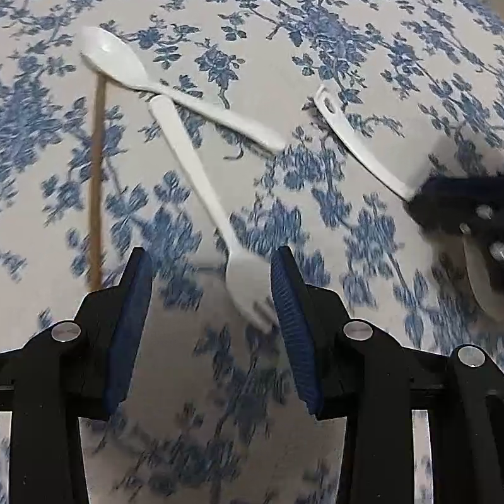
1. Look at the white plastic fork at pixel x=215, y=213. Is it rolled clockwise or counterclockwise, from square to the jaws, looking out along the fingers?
CCW
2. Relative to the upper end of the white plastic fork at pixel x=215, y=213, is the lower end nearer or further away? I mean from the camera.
nearer
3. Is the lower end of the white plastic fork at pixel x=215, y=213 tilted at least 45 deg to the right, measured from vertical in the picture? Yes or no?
no
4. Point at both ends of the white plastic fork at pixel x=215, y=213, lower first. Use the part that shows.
x=274, y=329 and x=157, y=95
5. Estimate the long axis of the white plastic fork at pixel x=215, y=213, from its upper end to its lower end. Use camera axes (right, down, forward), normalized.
x=0.45, y=0.86, z=-0.25
